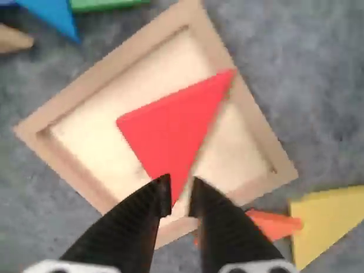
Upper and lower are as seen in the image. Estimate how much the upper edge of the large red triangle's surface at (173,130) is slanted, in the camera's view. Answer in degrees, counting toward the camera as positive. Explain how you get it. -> Normal (right, down, forward): x=0.03, y=0.42, z=-0.91
Result: 24
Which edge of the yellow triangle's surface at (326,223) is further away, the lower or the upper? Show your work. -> Normal (right, down, forward): x=-0.11, y=0.33, z=-0.94
Result: Lower.
